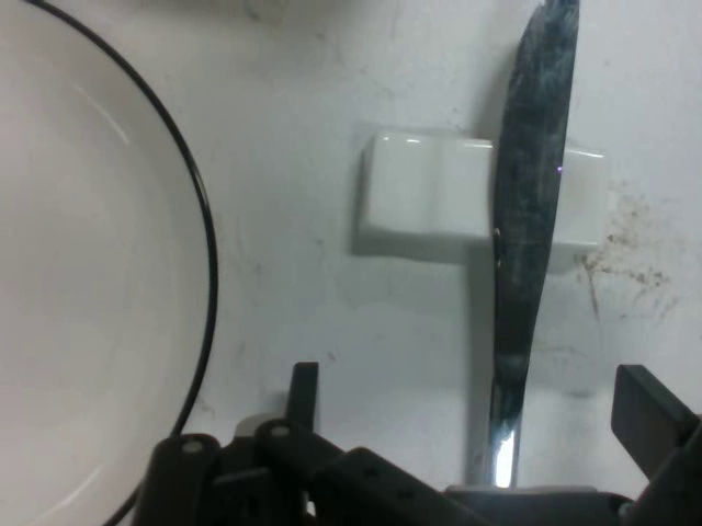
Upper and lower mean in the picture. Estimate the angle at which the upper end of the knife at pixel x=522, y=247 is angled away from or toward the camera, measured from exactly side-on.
4° toward
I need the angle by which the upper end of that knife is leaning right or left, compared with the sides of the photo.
6° right
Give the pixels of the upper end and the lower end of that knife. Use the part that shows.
x=547, y=0 and x=500, y=486
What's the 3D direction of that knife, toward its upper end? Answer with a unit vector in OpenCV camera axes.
[0.07, -0.99, -0.11]
